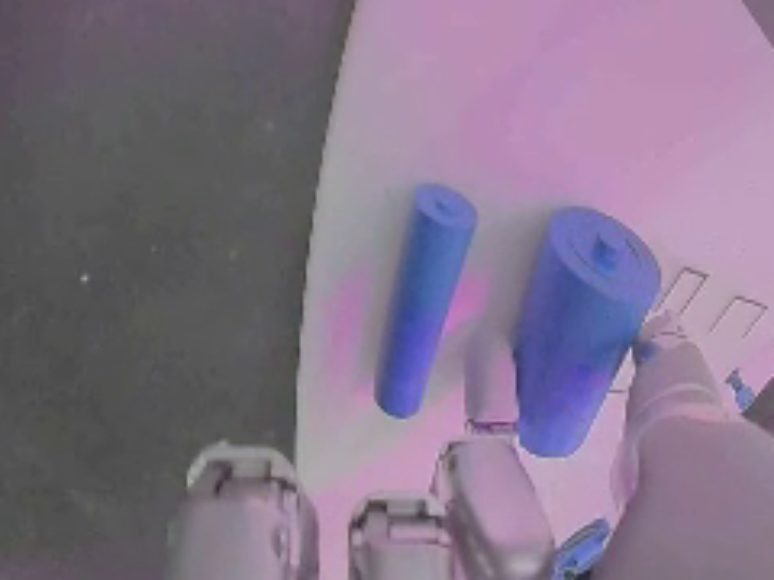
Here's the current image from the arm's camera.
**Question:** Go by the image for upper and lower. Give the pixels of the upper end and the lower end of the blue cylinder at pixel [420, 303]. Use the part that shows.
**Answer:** [448, 190] and [396, 417]

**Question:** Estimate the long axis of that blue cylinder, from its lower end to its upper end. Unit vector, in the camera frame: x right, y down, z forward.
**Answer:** [0.18, -0.81, -0.56]

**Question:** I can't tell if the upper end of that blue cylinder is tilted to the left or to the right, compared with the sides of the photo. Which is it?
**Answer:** Right

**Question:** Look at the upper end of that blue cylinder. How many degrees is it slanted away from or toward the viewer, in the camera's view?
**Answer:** 36° toward

